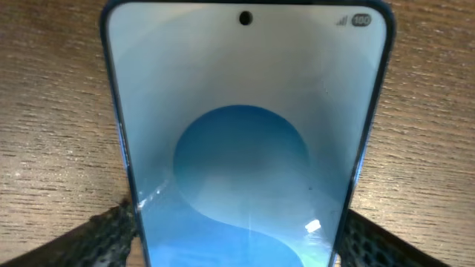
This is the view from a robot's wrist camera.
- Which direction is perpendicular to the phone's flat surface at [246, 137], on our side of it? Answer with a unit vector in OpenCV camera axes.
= x=-0.01, y=0.35, z=-0.94
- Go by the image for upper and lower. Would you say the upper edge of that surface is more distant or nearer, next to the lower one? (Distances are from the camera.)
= nearer
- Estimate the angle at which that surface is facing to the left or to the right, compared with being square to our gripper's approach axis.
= 0 degrees
